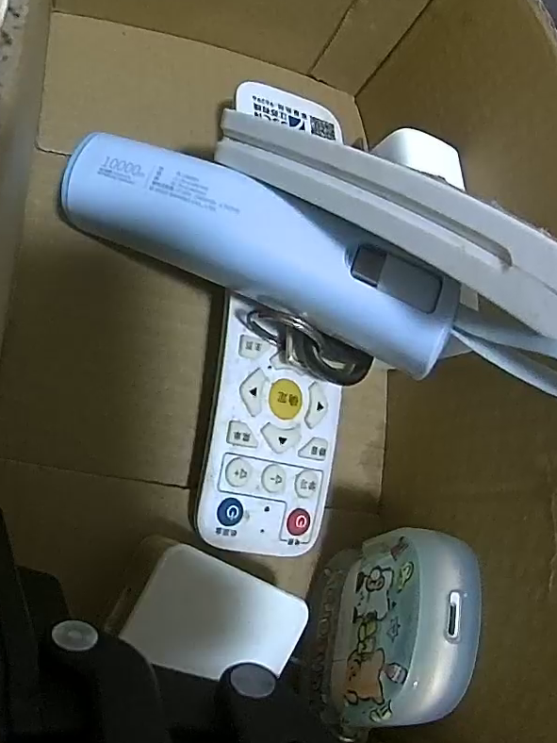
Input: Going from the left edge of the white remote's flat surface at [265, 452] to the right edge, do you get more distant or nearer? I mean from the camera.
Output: more distant
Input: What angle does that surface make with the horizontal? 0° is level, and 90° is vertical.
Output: 11 deg
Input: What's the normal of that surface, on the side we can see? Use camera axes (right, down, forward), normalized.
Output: x=0.45, y=-0.10, z=-0.89
